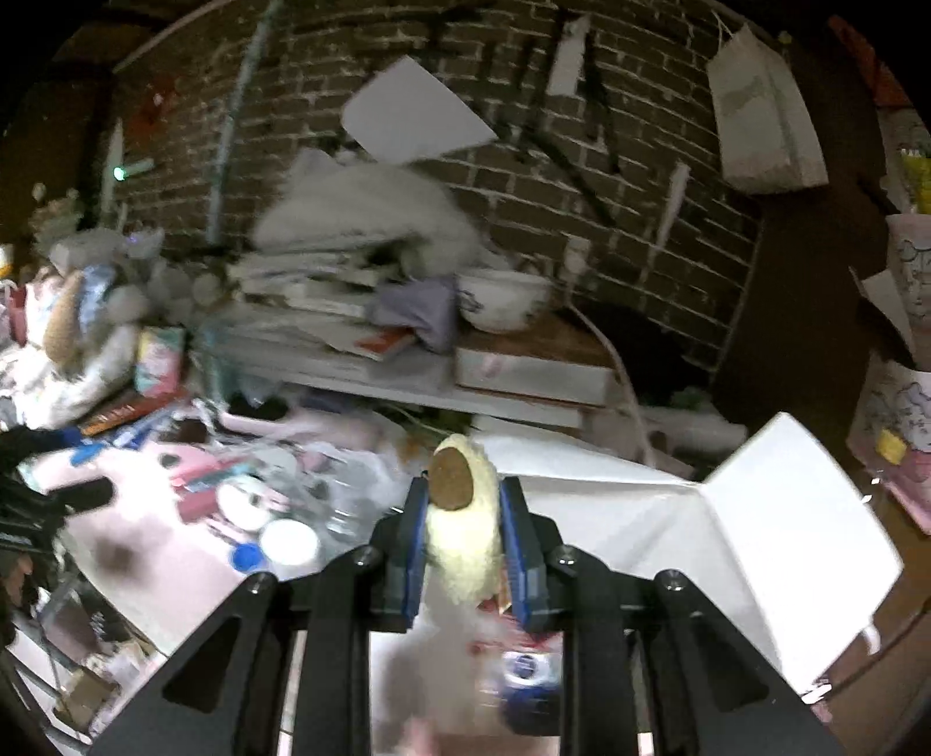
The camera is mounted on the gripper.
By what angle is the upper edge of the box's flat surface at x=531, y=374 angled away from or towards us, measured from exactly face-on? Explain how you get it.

Normal (right, down, forward): x=-0.21, y=0.35, z=-0.91
Result: 20° towards

